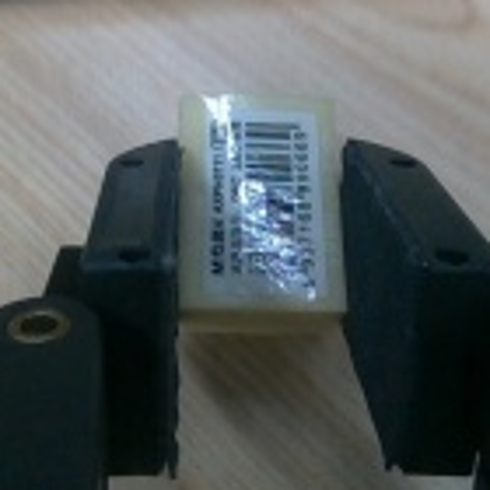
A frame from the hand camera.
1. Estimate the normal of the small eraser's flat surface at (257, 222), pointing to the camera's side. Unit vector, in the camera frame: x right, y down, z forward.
[0.08, -0.32, -0.94]
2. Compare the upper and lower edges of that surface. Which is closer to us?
the lower edge
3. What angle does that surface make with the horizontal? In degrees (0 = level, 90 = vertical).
2 degrees
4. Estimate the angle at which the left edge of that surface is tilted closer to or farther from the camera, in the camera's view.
6 degrees closer to the camera
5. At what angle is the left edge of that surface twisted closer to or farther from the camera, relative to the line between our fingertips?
0 degrees
